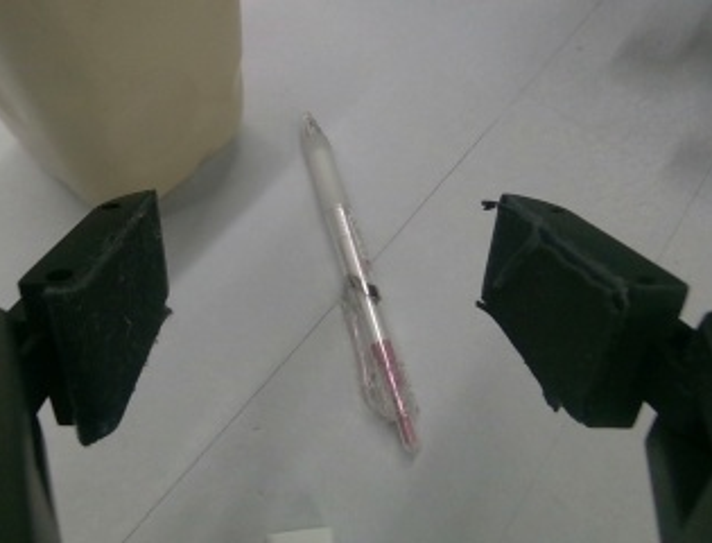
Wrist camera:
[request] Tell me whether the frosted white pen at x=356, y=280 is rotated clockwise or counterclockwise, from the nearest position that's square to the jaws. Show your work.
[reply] Ends: upper x=309, y=113; lower x=405, y=453
Axis, lower to upper (right, down, forward): (-0.25, -0.89, 0.37)
Fingers: (-0.12, -0.30, 0.95)
Result: counterclockwise
